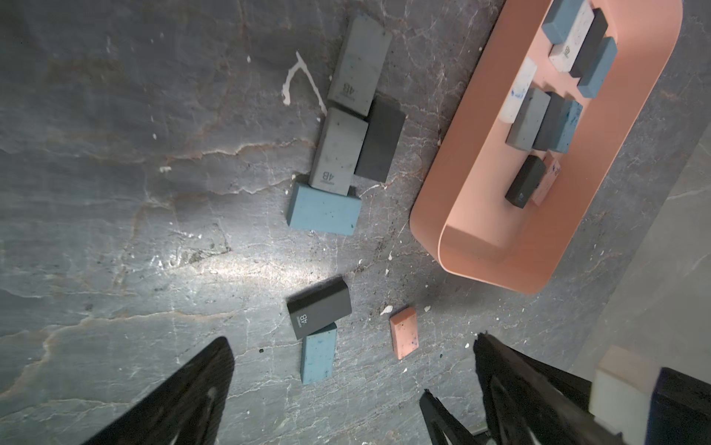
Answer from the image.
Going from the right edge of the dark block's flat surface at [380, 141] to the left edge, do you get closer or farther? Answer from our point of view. closer
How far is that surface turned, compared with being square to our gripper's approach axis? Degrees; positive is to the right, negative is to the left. 25
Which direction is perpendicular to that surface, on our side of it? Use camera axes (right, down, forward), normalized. [0.43, 0.35, -0.83]
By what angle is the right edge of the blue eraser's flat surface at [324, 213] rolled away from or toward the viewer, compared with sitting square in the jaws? away by 26°
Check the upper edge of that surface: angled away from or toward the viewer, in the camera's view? toward
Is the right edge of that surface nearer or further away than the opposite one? further away
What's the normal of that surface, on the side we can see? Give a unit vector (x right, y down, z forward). [0.44, 0.35, -0.83]
